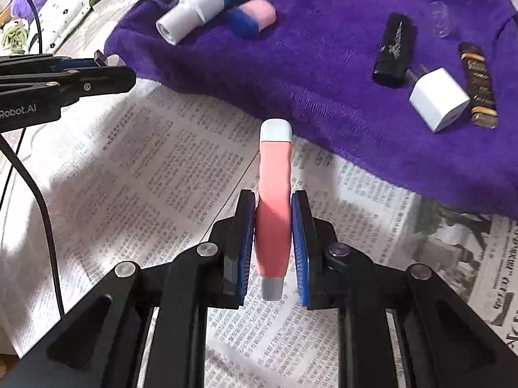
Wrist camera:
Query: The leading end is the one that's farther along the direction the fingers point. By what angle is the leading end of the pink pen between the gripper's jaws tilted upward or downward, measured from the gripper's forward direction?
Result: up by 51 degrees
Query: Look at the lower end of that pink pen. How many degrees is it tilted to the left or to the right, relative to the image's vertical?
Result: left by 2 degrees
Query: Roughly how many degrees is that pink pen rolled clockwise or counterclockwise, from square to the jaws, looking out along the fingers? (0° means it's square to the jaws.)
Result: CW by 2 degrees
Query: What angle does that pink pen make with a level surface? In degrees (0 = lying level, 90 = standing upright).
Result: 7 degrees
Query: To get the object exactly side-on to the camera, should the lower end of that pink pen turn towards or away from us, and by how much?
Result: turn it away from us by 8 degrees
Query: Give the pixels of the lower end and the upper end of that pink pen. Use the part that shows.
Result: <271, 300> and <277, 119>
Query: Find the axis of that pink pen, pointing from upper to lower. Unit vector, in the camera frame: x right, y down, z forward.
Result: x=-0.05, y=0.98, z=-0.18
